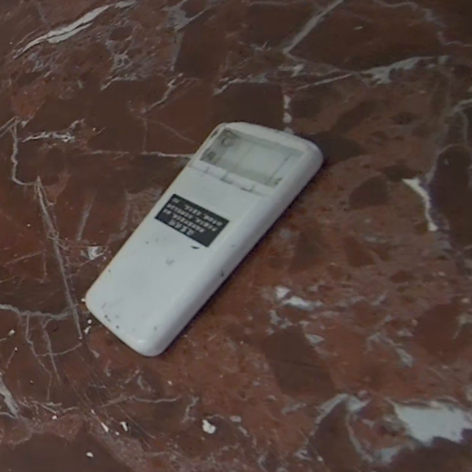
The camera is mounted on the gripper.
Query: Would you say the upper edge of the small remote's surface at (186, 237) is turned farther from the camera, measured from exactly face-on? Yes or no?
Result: Yes
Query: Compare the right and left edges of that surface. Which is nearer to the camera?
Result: The right edge
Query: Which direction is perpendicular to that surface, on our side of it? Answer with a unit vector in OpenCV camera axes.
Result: x=-0.39, y=-0.42, z=-0.82
